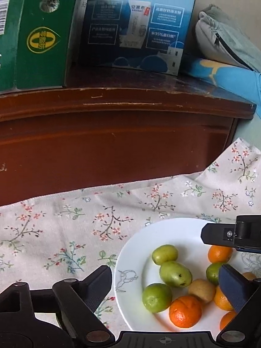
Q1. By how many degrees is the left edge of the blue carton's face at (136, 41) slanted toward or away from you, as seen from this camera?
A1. Away from me by 7°

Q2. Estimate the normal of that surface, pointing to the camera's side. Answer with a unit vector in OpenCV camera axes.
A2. [-0.12, 0.51, -0.85]

